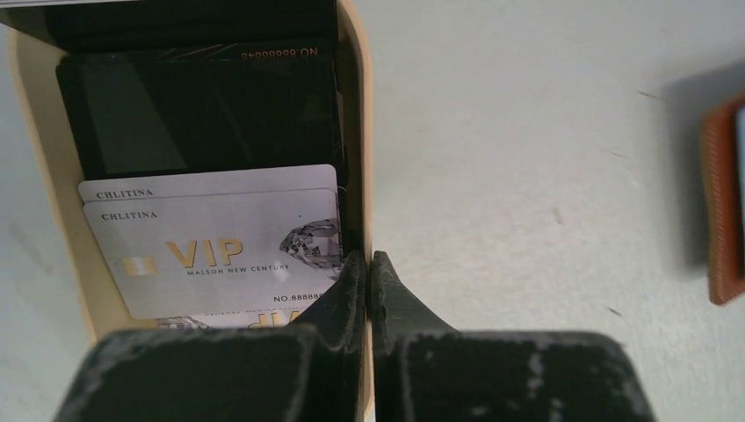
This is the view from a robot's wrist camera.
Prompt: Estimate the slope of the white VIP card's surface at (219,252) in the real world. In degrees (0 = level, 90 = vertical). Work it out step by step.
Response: Normal (right, down, forward): x=0.06, y=0.33, z=-0.94
Up: x=0.10, y=0.31, z=-0.95
Result: 3 degrees.

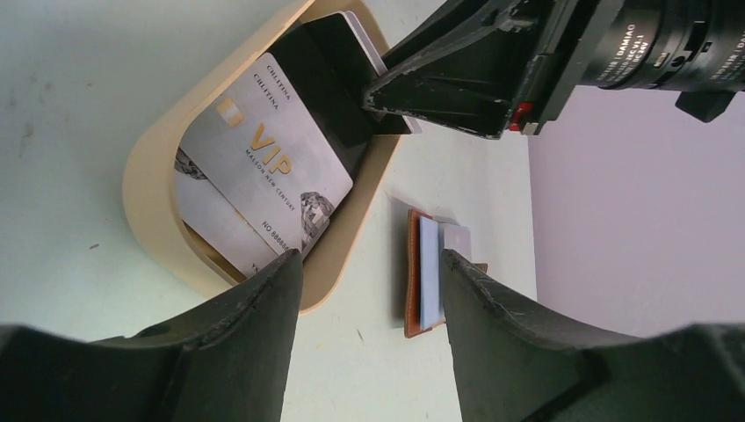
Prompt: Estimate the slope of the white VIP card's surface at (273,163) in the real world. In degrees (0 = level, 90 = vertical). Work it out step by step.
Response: Normal (right, down, forward): x=0.74, y=0.06, z=-0.67
Up: x=0.82, y=-0.09, z=-0.56
Result: 12 degrees.

